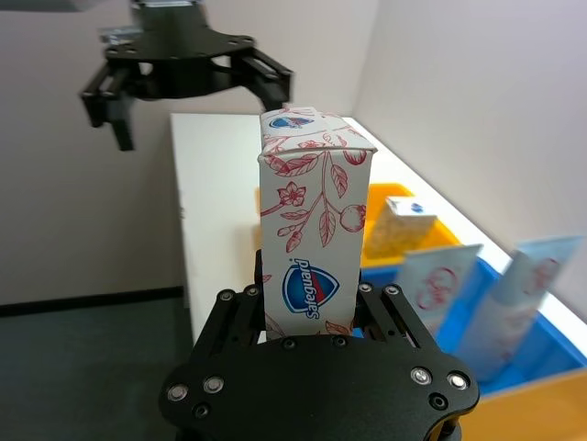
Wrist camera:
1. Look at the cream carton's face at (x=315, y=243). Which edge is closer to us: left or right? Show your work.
Normal (right, down, forward): x=0.08, y=0.45, z=-0.89
Result: the left edge
